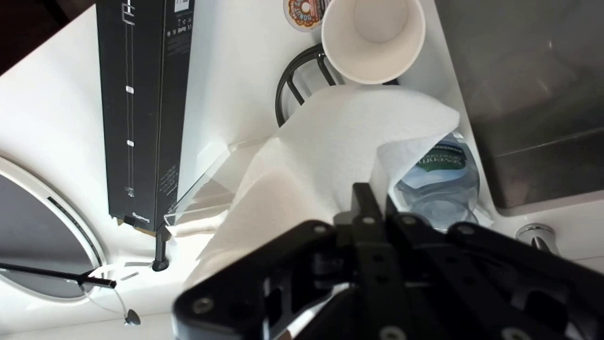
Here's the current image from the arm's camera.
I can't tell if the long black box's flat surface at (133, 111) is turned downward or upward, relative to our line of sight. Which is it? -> down
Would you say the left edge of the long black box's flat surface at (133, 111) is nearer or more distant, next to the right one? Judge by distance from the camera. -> more distant
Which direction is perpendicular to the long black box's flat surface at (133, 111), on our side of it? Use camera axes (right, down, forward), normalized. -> [-0.24, 0.53, -0.81]
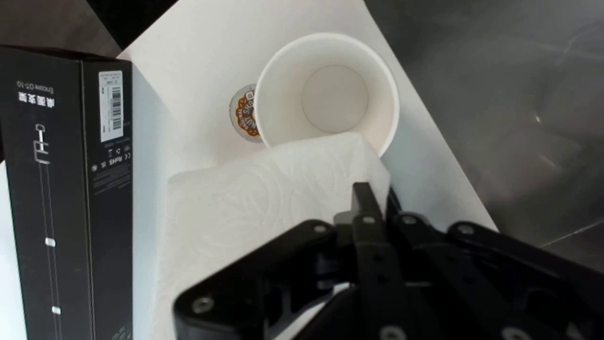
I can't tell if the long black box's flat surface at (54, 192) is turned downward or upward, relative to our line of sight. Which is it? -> down
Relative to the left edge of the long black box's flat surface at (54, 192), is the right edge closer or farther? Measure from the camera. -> closer
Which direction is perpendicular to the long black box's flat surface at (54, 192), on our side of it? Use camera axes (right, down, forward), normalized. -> [-0.18, 0.30, -0.94]
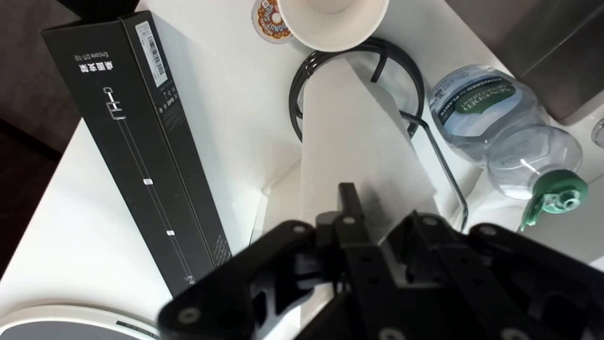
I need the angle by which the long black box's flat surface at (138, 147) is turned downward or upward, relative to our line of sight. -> 32° down
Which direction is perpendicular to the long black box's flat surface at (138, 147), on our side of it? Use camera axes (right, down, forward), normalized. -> [-0.04, 0.53, -0.84]
